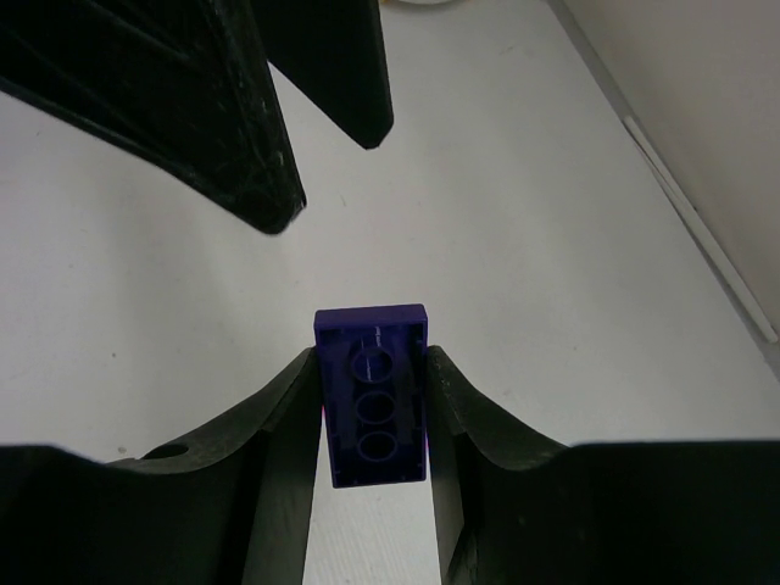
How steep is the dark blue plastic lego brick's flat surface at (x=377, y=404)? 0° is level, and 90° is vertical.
45°.

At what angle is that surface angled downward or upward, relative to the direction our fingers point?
23° upward.

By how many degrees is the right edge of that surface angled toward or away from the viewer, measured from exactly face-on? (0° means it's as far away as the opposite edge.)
3° away from the viewer.

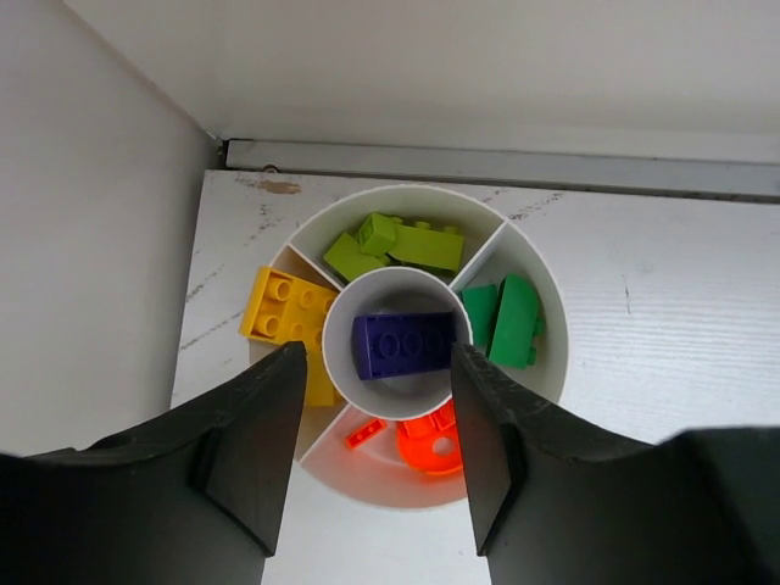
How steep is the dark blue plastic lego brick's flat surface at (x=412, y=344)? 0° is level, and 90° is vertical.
29°.

